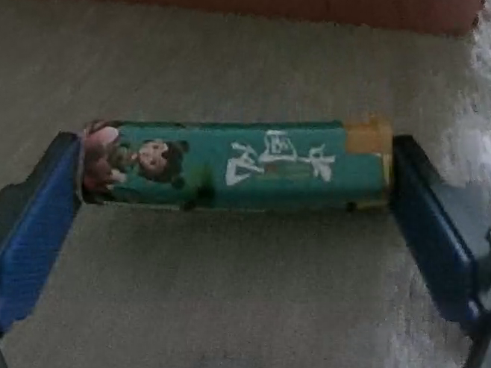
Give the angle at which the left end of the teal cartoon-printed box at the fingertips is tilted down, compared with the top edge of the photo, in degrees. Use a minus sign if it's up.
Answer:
-1
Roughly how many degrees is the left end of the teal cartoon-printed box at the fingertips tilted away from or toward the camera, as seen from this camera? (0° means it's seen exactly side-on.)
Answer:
Away by 5 degrees.
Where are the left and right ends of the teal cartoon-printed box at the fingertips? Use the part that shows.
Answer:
(84, 160) and (394, 164)
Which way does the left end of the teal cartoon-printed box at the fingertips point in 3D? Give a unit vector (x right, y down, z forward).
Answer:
(-1.00, -0.01, 0.06)
